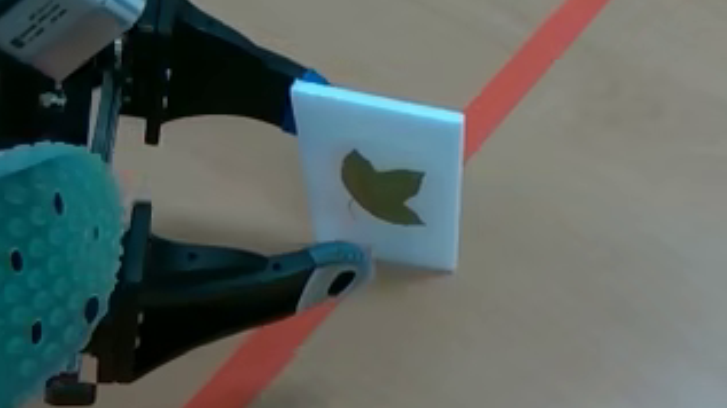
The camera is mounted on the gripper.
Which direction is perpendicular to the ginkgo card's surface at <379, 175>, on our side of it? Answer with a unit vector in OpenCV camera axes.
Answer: (-0.24, 0.75, -0.62)
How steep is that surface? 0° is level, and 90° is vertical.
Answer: 86 deg
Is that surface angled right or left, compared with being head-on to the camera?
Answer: Left
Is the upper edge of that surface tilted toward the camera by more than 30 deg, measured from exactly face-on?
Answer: Yes
